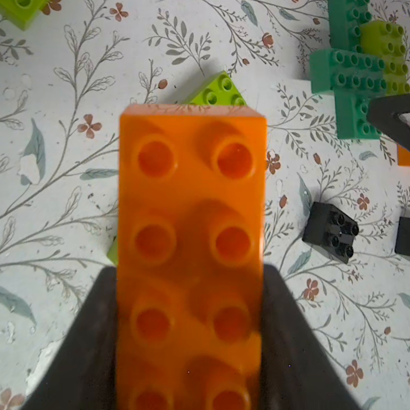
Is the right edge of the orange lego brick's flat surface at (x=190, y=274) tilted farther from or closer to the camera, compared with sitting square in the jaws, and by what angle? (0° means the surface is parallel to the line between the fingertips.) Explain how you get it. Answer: Normal (right, down, forward): [0.06, 0.27, -0.96]
Line between the fingertips: [1.00, -0.01, 0.03]
Result: farther from the camera by 2°
